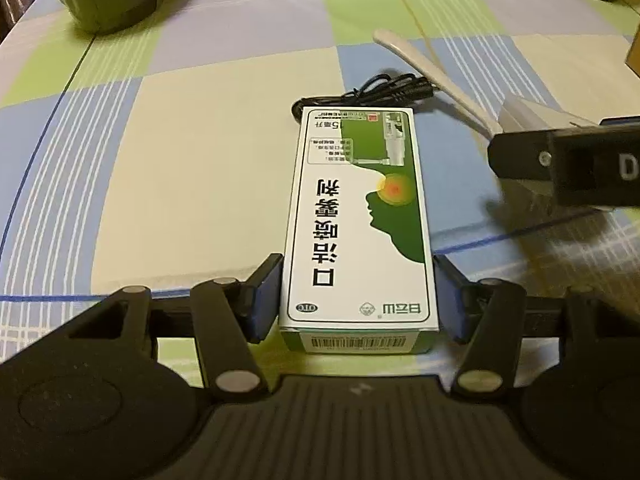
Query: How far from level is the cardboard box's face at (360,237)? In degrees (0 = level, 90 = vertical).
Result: 1 degree
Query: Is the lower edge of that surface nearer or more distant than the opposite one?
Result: Nearer
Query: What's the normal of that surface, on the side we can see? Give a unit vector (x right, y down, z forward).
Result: (-0.03, -0.49, -0.87)
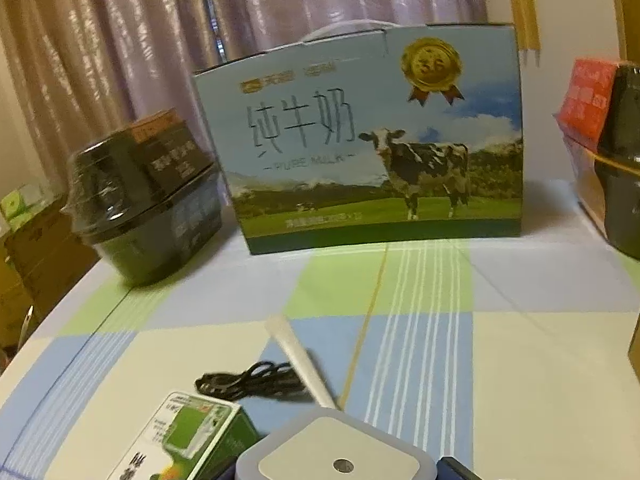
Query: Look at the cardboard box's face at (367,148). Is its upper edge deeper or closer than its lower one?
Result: Closer
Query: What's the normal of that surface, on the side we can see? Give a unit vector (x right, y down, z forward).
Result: (-0.19, 0.46, -0.87)
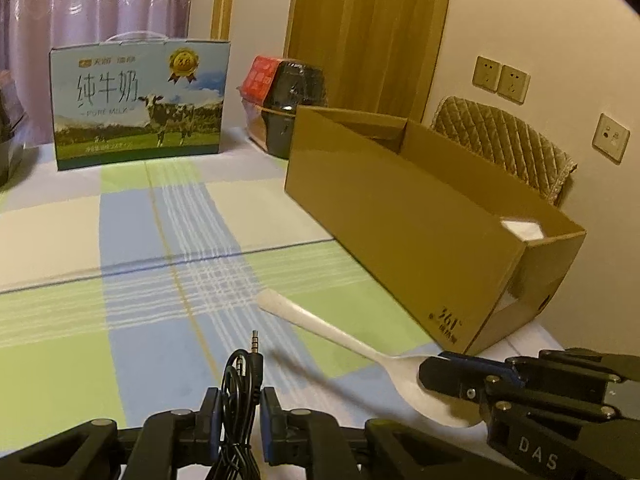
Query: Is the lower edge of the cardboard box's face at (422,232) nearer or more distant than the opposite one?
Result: More distant
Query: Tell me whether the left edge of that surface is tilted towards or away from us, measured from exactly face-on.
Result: Away
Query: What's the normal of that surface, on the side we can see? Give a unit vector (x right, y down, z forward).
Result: (-0.82, 0.15, -0.55)
